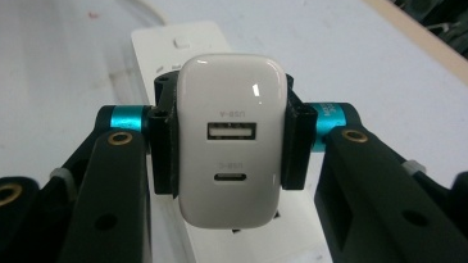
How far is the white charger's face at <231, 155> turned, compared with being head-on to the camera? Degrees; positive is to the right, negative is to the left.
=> 5
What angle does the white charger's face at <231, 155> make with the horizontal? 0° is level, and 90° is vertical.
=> 49°
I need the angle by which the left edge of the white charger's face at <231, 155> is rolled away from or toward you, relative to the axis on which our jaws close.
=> Away from me by 2°
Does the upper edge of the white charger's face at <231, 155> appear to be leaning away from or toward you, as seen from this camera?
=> Toward me
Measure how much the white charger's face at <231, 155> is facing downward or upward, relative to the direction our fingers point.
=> Upward by 5°
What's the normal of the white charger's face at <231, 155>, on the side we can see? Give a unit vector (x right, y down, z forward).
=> (0.10, 0.30, -0.95)
